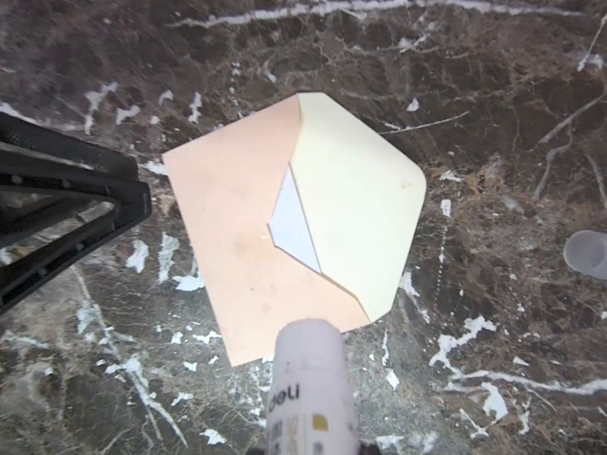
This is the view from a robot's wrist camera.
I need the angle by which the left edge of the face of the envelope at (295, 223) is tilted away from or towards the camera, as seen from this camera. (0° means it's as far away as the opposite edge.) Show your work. Normal (right, down, forward): [-0.17, 0.12, -0.98]
Result: 11° away from the camera
